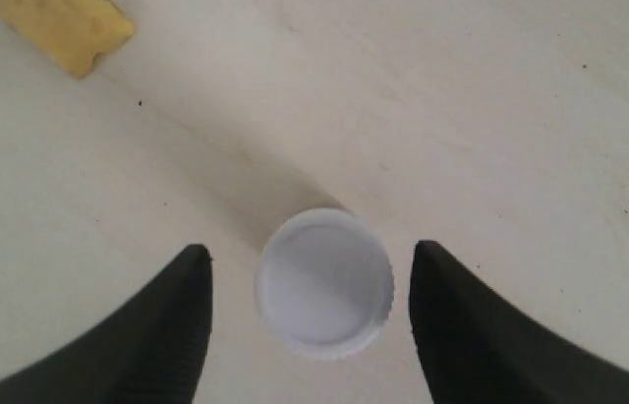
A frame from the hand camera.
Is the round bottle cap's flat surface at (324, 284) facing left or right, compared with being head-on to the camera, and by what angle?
6° left
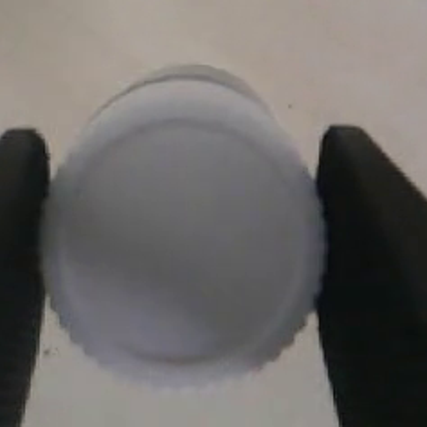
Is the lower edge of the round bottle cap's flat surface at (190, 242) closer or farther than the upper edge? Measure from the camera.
farther
